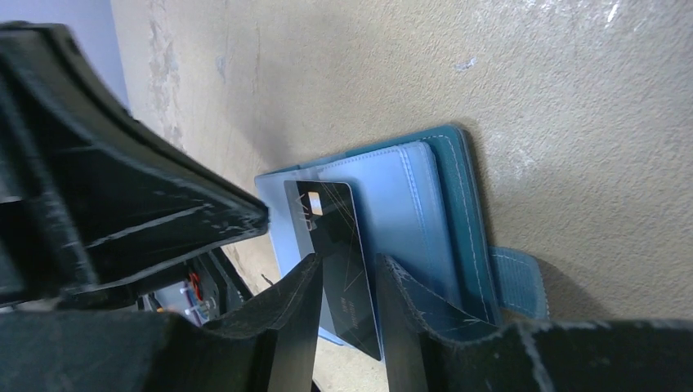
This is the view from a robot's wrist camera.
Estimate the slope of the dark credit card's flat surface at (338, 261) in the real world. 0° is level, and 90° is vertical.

1 degree

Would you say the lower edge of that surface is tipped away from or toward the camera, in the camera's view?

away

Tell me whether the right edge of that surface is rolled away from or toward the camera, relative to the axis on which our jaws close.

toward

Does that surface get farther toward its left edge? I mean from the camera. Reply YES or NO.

YES

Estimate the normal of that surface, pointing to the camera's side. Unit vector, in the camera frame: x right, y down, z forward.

[-0.75, 0.25, -0.61]

